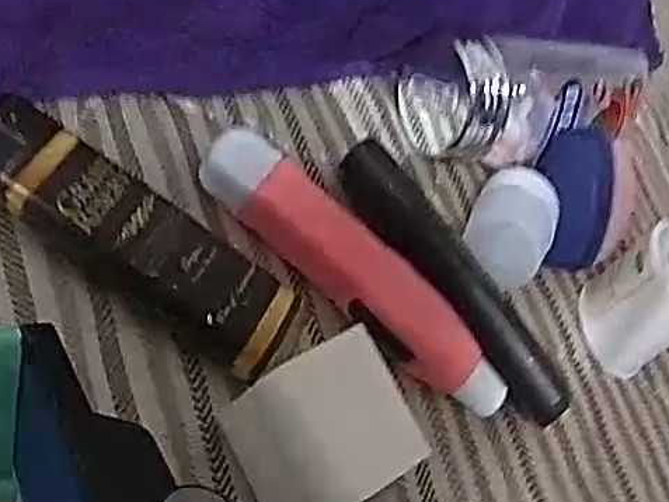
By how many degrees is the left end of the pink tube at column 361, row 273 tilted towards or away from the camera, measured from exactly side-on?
6° towards
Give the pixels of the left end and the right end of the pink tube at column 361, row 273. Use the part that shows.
column 212, row 143 and column 502, row 406
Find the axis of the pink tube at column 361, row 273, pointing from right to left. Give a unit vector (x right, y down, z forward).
x=-0.76, y=-0.64, z=-0.07
